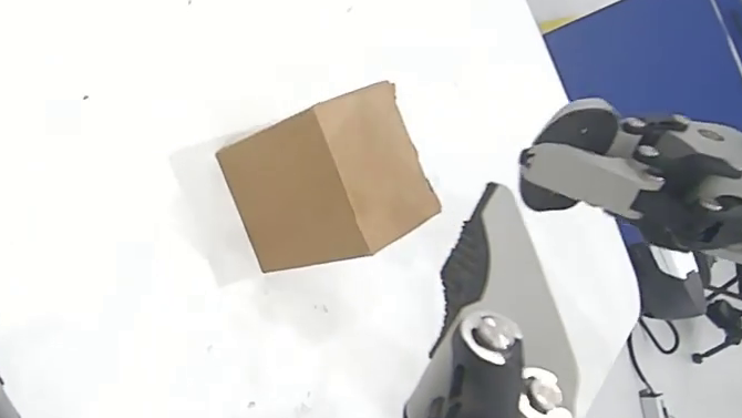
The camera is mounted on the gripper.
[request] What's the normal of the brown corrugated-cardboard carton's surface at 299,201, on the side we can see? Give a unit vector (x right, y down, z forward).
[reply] x=-0.48, y=0.31, z=-0.82
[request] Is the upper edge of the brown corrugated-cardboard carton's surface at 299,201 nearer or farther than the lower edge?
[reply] Nearer.
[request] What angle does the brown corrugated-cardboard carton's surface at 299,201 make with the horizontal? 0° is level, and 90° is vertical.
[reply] 88 degrees.
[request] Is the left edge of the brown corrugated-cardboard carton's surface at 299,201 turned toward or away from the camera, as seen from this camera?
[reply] Away.
